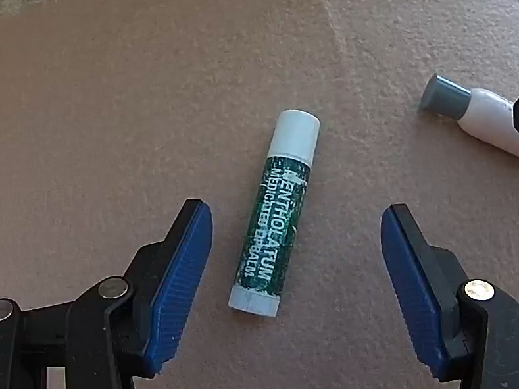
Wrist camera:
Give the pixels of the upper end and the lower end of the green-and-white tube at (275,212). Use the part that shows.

(300,111) and (251,313)

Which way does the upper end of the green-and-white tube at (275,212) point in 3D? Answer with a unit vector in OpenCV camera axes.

x=0.25, y=-0.94, z=0.23

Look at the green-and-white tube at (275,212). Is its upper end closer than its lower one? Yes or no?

no

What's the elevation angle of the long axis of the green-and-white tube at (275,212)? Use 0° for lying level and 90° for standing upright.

0°

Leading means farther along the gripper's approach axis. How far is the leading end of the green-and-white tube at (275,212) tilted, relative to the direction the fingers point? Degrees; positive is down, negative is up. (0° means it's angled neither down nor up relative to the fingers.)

-47

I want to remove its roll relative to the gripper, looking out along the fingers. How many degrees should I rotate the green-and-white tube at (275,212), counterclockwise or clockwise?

turn it counterclockwise by 17°

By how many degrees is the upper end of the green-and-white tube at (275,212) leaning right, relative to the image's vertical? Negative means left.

14

